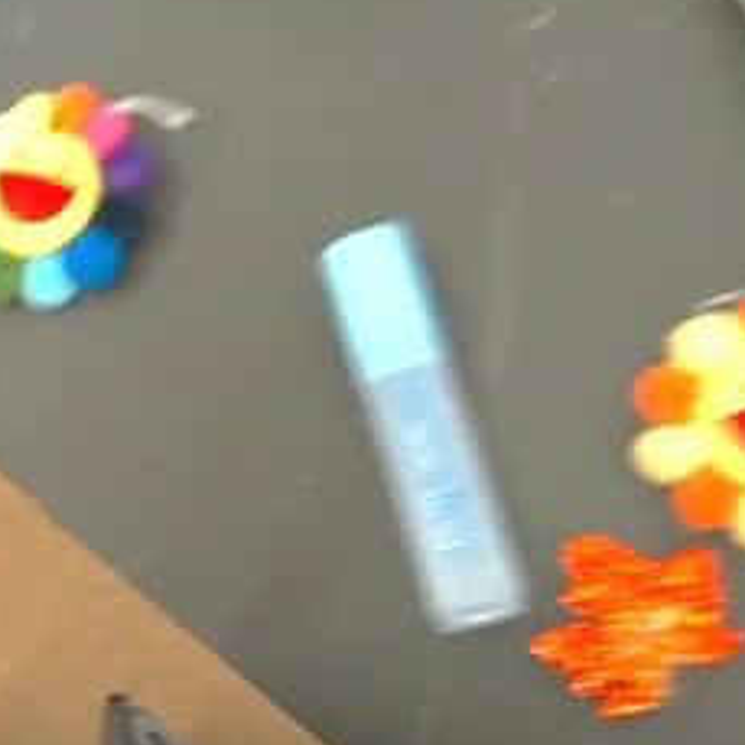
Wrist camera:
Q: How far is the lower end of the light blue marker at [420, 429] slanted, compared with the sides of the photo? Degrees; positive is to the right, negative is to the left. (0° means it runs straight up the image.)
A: 17
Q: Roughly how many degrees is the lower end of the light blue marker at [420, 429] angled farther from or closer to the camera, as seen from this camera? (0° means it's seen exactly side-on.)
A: closer by 20 degrees
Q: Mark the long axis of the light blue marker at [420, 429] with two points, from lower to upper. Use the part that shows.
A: [479, 627] and [360, 231]
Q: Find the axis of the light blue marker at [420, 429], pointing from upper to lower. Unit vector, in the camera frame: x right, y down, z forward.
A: x=0.27, y=0.89, z=-0.38
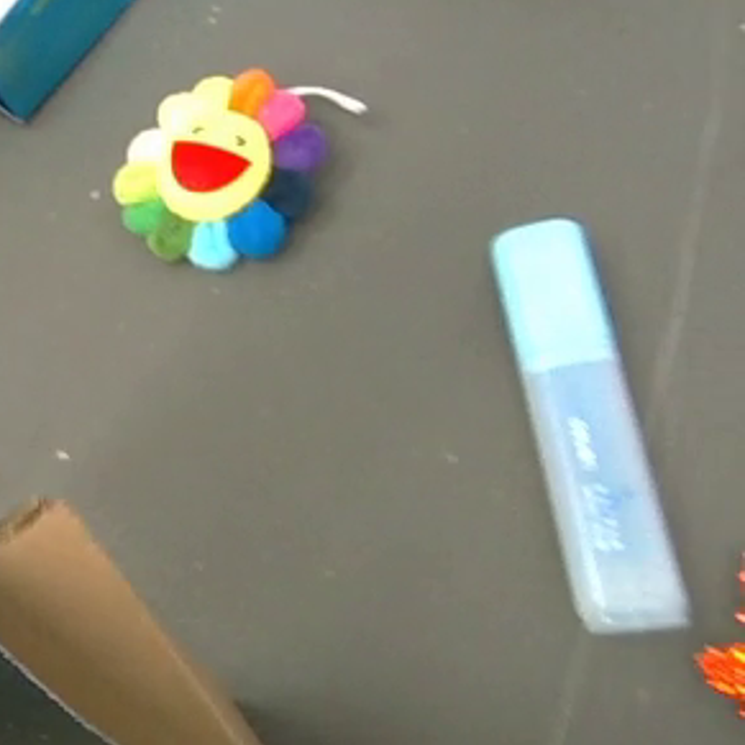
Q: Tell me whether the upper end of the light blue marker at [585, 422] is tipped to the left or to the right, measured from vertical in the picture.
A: left
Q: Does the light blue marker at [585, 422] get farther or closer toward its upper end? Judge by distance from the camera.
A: farther
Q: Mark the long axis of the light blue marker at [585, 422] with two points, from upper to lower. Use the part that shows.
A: [535, 223] and [637, 631]
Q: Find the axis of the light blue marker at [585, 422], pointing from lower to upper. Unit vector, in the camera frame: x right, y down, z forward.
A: x=-0.16, y=-0.92, z=0.36
